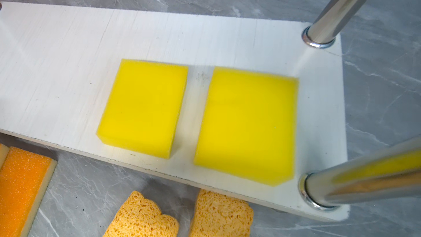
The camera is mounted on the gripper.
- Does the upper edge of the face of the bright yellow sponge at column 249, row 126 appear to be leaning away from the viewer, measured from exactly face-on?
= Yes.
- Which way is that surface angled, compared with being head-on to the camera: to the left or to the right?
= To the right.
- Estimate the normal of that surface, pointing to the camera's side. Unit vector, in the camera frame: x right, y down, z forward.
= (0.17, -0.45, -0.88)
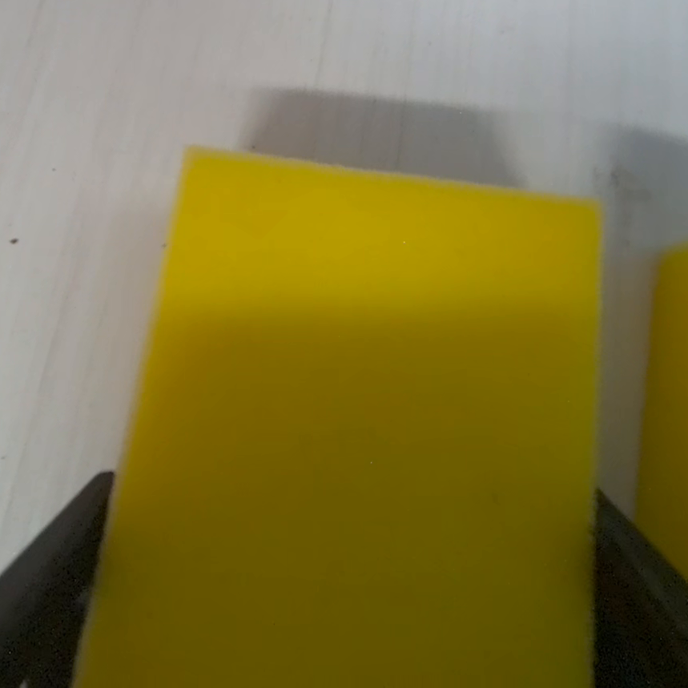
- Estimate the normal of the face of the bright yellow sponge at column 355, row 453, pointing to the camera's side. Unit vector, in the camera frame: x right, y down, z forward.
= (0.01, 0.01, -1.00)
